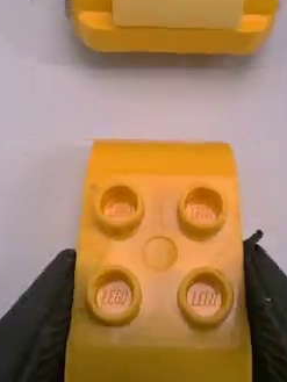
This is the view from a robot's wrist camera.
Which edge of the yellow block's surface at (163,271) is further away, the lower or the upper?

The upper edge.

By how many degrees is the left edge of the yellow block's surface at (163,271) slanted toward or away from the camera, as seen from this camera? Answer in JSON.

{"direction": "toward", "degrees": 3}

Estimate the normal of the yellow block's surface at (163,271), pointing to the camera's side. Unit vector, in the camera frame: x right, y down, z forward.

(0.01, -0.36, -0.93)

